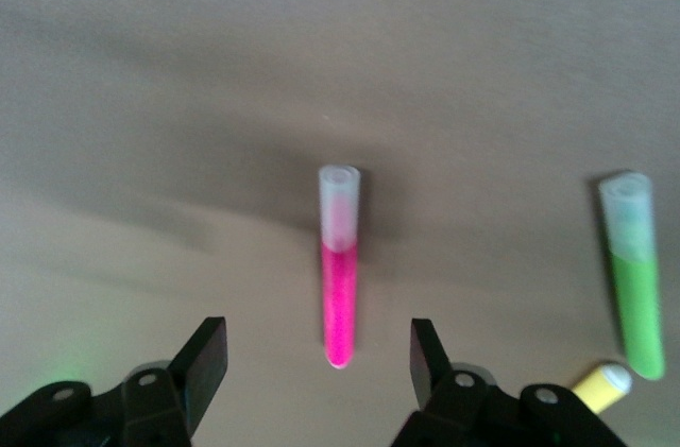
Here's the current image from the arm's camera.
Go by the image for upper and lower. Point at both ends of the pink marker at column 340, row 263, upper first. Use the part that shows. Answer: column 341, row 166 and column 339, row 367
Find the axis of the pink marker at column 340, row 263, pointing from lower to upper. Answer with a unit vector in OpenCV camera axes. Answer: (0.01, -0.77, -0.64)
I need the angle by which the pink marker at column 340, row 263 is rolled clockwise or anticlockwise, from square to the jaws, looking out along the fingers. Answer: 2 deg clockwise
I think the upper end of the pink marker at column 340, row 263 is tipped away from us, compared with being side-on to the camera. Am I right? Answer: no
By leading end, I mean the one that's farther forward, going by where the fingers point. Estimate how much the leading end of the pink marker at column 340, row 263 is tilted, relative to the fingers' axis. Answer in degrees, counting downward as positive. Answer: 59
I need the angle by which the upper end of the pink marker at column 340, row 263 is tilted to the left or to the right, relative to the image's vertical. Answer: 0 deg
